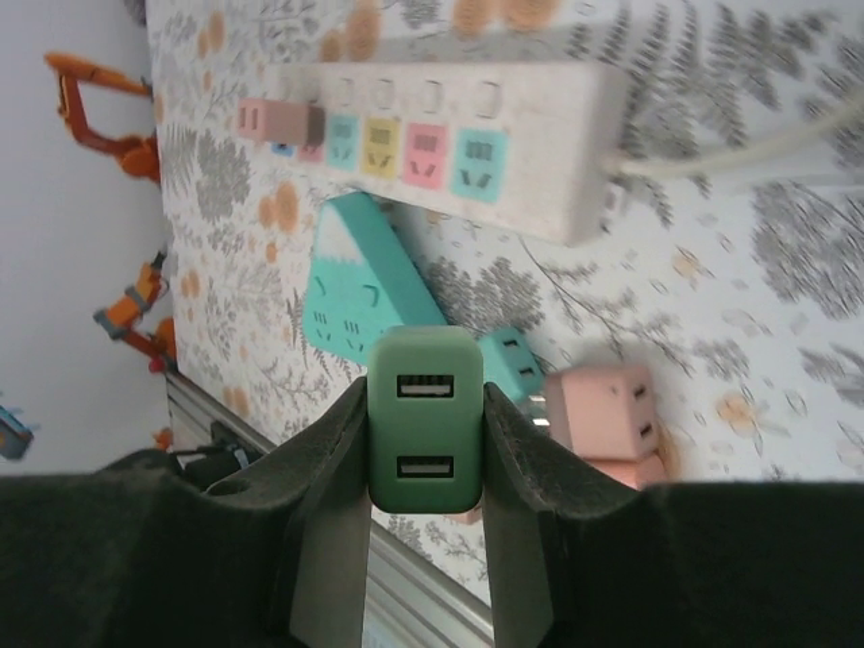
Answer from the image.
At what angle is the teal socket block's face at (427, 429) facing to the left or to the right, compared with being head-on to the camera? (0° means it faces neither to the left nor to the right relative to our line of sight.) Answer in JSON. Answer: {"direction": "none", "degrees": 0}
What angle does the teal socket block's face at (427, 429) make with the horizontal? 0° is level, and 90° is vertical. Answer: 49°
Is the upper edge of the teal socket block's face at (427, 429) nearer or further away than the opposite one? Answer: nearer
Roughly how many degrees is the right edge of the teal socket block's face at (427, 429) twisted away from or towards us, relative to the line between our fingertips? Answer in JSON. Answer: {"direction": "away", "degrees": 1}
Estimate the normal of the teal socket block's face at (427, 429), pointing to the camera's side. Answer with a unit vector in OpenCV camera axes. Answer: x=0.01, y=0.07, z=-1.00
